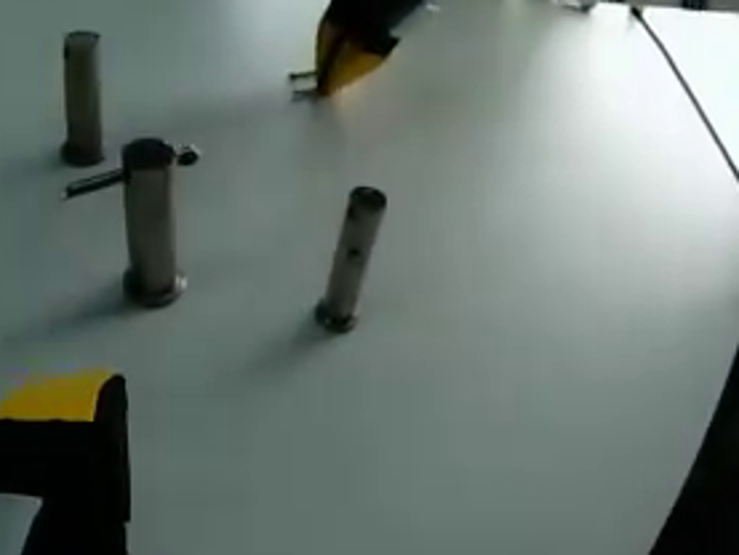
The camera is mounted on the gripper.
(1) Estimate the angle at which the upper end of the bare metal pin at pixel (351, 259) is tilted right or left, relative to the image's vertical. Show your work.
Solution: Ends: upper (371, 187); lower (331, 330)
Result: 16° right.
